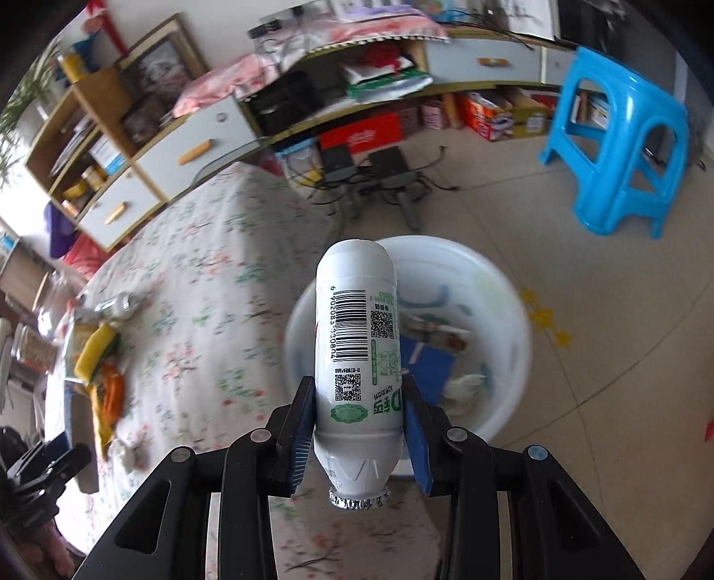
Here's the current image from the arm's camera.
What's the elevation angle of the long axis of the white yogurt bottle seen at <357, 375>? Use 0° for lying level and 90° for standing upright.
12°
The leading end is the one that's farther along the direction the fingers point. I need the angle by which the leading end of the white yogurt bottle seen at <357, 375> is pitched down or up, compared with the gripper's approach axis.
up by 60°
